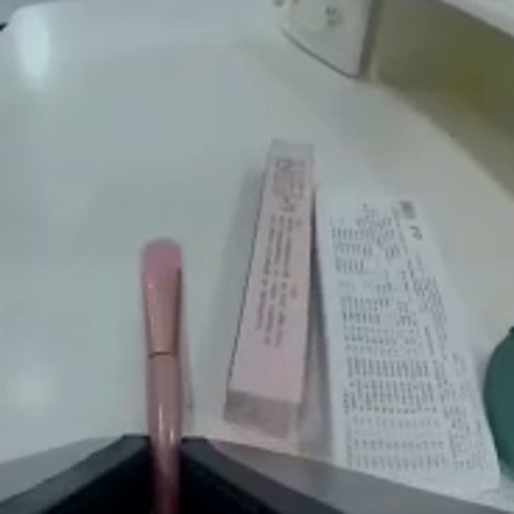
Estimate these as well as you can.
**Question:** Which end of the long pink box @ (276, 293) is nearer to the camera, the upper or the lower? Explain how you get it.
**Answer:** Ends: upper (287, 144); lower (259, 445)
Axis, lower to upper (right, down, forward): [0.10, -0.74, 0.66]
Result: the lower end

